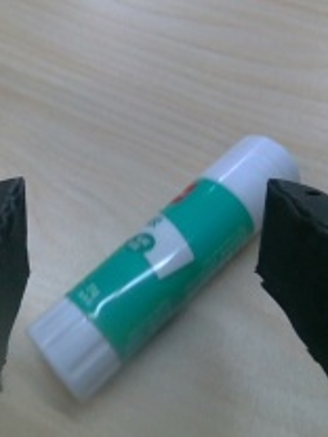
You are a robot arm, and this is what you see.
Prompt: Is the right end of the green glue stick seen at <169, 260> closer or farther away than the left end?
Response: farther away

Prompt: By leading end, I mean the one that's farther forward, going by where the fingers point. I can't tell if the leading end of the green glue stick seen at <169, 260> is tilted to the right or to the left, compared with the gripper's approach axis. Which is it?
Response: to the right

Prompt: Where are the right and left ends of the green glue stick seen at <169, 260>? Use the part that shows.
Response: <282, 147> and <55, 373>

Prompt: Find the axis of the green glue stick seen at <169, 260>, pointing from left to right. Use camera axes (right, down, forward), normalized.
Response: [0.67, -0.64, 0.37]

